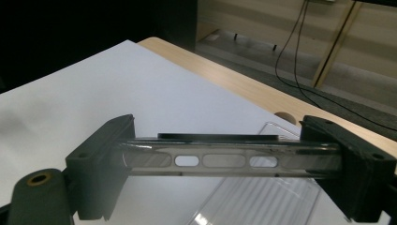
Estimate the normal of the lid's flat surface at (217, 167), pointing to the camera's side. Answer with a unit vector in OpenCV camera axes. (0.00, 0.10, -1.00)
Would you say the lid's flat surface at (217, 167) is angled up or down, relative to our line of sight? down
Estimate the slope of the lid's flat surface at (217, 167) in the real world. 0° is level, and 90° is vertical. 50 degrees
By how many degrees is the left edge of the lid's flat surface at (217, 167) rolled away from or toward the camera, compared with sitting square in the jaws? 0 degrees
